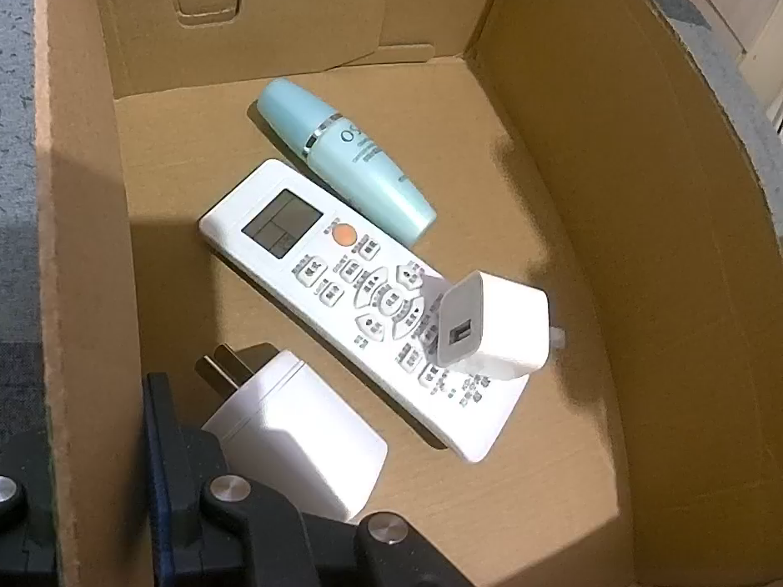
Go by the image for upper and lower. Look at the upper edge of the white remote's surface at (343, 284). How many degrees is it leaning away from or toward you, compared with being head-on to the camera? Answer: 27° away from me
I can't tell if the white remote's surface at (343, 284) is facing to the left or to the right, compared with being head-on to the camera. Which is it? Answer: to the right
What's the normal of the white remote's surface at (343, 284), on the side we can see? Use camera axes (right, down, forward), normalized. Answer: x=0.25, y=-0.43, z=-0.87
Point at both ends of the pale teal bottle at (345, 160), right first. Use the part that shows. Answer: (422, 234) and (262, 90)
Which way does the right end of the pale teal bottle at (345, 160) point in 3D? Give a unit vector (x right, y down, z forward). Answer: x=0.70, y=0.71, z=0.00
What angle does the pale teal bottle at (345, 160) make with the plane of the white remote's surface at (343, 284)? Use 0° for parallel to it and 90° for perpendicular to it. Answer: 8°
